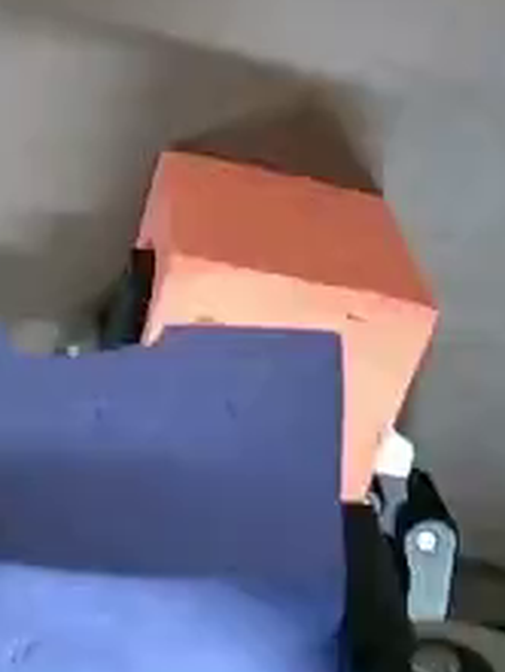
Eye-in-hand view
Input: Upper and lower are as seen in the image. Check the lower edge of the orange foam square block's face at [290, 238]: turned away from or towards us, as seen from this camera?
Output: Towards
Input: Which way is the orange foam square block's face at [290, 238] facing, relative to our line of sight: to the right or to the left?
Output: Right
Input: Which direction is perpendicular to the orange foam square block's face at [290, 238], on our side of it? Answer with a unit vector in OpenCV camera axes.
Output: x=0.23, y=-0.88, z=-0.41
